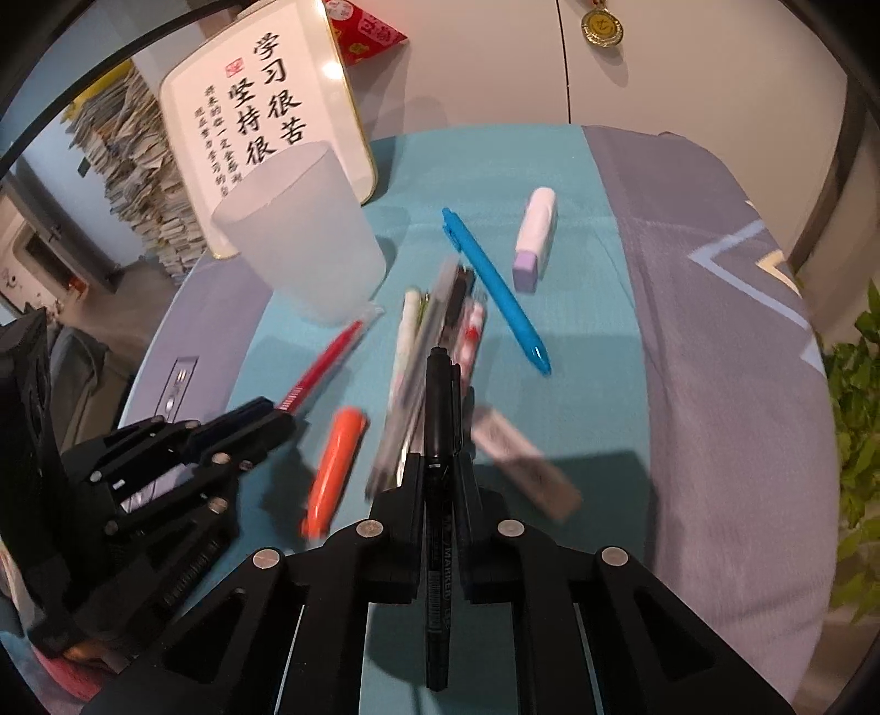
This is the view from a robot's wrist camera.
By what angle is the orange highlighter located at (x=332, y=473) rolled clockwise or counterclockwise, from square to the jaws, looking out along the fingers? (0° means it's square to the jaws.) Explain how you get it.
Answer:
Ends: upper (x=354, y=407); lower (x=311, y=539)
Axis, lower to upper (right, down, forward): (0.26, -0.88, 0.41)
Fingers: (-0.01, -0.20, 0.98)
Result: 19° clockwise
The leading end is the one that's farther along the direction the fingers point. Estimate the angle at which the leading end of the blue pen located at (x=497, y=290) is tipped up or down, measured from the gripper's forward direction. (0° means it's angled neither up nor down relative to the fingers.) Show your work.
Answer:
Ends: upper (x=441, y=209); lower (x=549, y=374)
Axis, lower to upper (right, down, forward): (-0.34, -0.78, 0.53)
Fingers: (-0.01, -0.20, 0.98)
Result: 44° up
